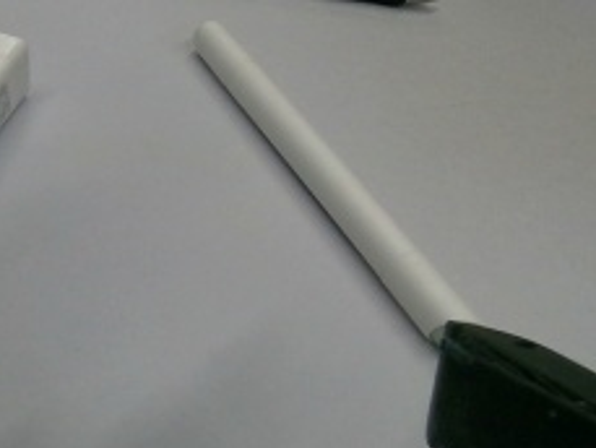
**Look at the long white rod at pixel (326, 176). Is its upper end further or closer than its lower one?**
Further.

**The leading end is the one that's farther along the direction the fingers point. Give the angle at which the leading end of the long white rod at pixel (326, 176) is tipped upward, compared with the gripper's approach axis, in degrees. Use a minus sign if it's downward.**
42

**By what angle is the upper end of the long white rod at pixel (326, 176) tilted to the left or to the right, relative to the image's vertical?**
40° left.

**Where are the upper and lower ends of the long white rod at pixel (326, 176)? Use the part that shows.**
(200, 25) and (454, 332)

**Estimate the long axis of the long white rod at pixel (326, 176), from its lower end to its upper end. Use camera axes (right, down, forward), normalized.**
(-0.53, -0.72, 0.44)

